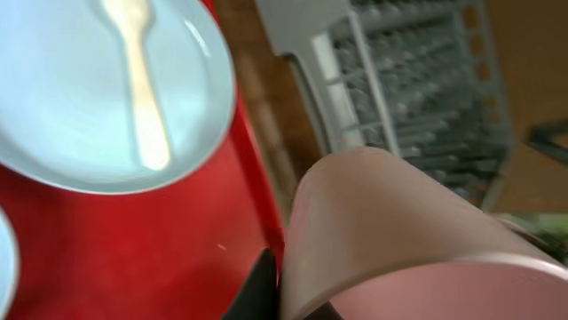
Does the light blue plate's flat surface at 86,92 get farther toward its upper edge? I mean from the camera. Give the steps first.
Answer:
Normal (right, down, forward): [0.64, -0.10, -0.76]
Result: yes
